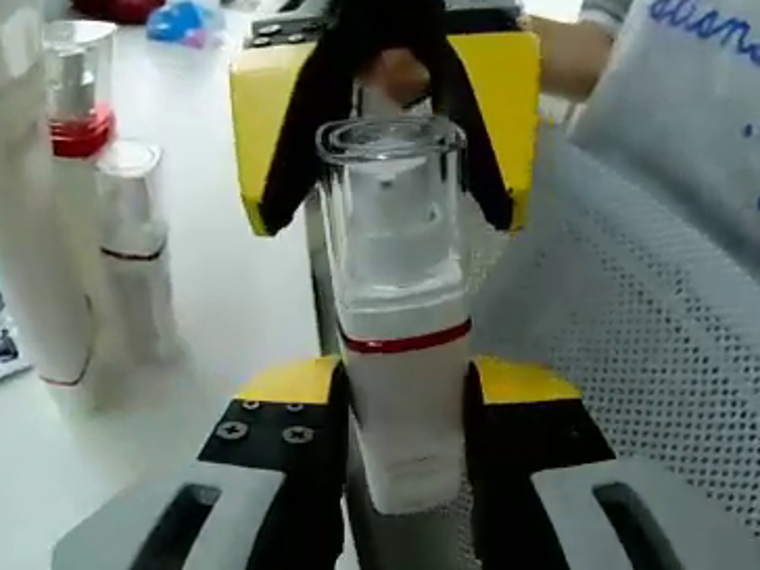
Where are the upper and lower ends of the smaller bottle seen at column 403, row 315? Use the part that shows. column 389, row 115 and column 417, row 512
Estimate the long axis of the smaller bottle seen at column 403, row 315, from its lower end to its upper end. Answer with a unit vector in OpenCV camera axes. (-0.08, -0.91, -0.42)
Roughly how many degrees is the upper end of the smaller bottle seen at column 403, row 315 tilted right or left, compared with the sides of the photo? 4° left
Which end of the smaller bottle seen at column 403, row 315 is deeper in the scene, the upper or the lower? Lower
